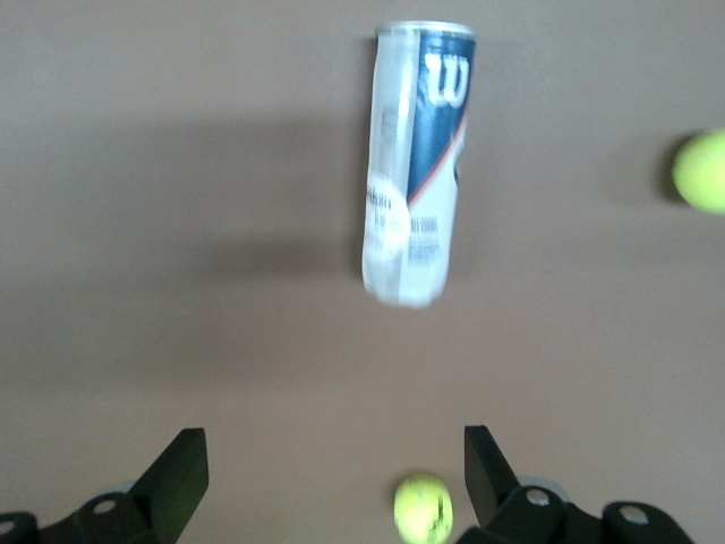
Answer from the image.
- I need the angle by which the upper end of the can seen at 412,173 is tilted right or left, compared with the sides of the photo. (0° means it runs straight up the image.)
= Right by 5 degrees
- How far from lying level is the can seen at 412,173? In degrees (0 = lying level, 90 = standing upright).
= 2 degrees
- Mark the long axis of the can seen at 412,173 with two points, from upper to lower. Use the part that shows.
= 426,21 and 399,306
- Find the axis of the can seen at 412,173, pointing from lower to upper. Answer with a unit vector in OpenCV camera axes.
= [0.06, -0.94, -0.34]
